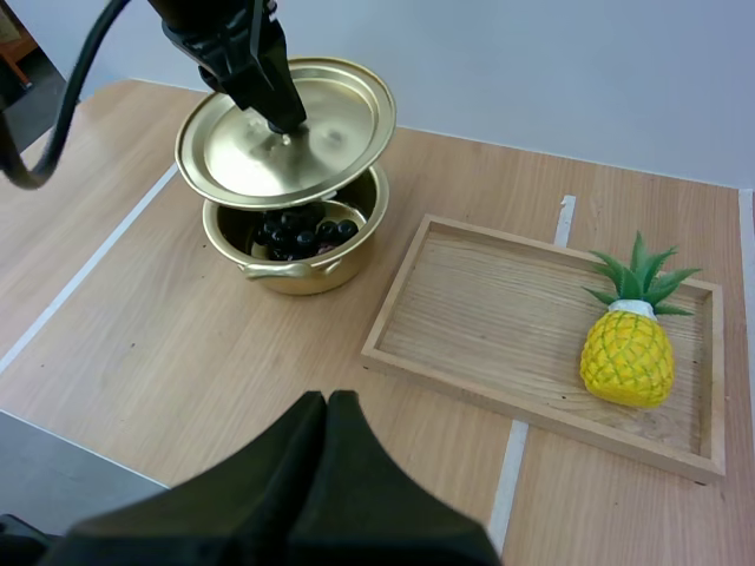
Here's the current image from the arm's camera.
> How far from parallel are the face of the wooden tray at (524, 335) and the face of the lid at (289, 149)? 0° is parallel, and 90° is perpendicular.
5°
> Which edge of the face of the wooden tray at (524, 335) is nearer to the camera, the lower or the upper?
The lower edge
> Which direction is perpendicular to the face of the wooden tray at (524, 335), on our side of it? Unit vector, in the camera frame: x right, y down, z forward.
(-0.09, -0.56, -0.82)
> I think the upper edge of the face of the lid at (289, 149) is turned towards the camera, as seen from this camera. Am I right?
No
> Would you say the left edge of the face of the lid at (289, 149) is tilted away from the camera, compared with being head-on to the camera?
Yes
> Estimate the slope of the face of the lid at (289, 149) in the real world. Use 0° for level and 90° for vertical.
5°
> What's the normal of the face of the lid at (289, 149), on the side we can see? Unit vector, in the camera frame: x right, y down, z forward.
(-0.11, -0.49, -0.86)
